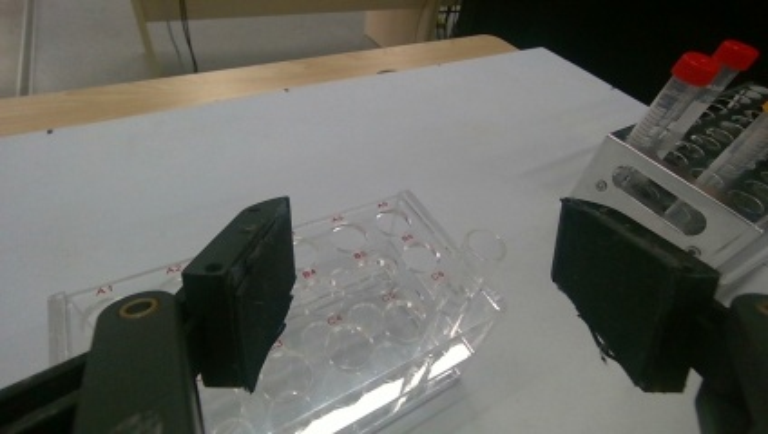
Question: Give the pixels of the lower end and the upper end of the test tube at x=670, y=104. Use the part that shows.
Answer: x=637, y=146 and x=708, y=56

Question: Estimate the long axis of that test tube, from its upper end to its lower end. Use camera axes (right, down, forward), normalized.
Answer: x=-0.06, y=0.60, z=0.79

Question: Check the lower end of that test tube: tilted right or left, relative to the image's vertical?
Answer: left

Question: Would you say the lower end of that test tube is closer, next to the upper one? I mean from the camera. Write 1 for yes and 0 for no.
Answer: 0

